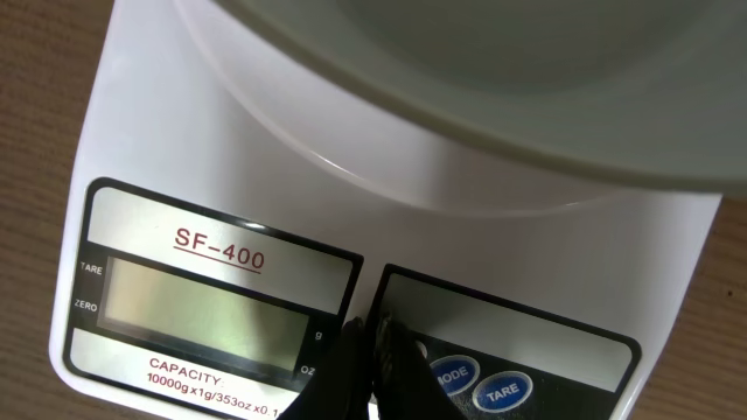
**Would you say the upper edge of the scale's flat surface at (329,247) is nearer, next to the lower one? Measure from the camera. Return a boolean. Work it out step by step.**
Normal (right, down, forward): [-0.03, 0.18, -0.98]
Result: true

